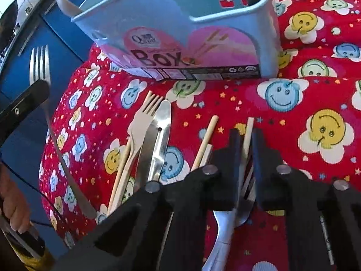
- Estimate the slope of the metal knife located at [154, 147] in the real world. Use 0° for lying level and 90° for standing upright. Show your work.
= Ends: lower [142, 193]; upper [169, 100]
Axis, upper to lower (right, down, forward): (-0.30, 0.95, -0.12)
Up: (-0.51, -0.30, -0.81)
Result: 2°
